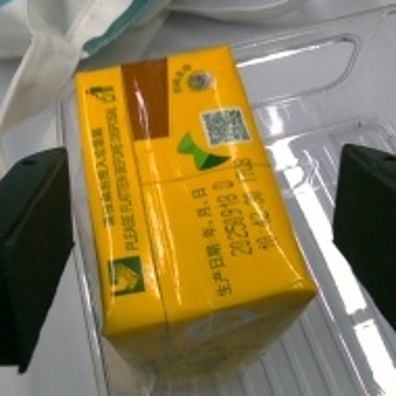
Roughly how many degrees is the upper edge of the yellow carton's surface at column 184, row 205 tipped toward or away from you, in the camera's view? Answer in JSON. {"direction": "away", "degrees": 25}
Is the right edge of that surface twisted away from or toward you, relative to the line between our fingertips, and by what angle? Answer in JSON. {"direction": "toward", "degrees": 3}
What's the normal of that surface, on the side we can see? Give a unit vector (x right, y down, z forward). x=0.01, y=-0.43, z=-0.90
